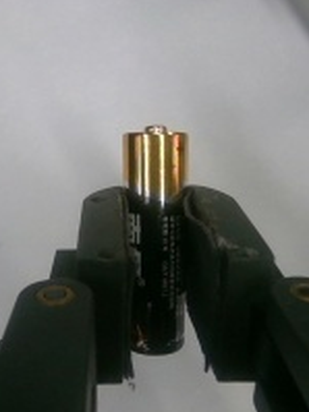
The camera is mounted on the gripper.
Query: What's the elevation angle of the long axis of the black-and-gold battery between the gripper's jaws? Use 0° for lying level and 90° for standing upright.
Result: 10 degrees.
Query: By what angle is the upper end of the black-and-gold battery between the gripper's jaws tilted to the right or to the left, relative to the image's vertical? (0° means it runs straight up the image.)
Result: 1 degree left.
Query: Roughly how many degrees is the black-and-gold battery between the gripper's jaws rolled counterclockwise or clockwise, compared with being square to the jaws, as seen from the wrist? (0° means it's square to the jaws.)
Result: 2 degrees CCW.
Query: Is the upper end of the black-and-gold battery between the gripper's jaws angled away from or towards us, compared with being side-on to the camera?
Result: Towards.
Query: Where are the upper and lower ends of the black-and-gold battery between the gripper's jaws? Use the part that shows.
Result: (156, 127) and (159, 355)
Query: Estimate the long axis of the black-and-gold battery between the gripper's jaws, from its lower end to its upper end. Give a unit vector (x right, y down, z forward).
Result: [-0.02, -1.00, -0.07]
